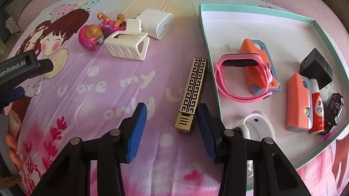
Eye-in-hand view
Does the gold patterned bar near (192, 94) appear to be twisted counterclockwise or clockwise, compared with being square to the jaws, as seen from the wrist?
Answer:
clockwise
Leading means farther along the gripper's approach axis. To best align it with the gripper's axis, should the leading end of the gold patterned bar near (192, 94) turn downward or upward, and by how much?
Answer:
turn it downward by 45 deg
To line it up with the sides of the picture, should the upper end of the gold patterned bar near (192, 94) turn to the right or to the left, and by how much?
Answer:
turn it to the left by 14 deg
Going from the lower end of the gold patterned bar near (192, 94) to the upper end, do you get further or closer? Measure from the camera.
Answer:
further
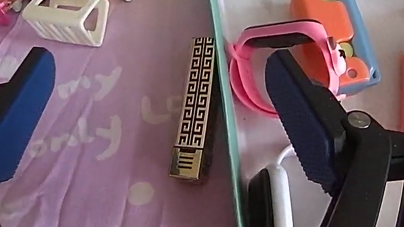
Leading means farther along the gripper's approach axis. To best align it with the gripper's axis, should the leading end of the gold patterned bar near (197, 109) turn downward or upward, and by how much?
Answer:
turn it downward by 34 deg
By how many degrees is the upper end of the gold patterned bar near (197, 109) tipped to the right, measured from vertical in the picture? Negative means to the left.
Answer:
7
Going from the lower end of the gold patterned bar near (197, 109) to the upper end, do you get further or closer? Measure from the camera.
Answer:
further
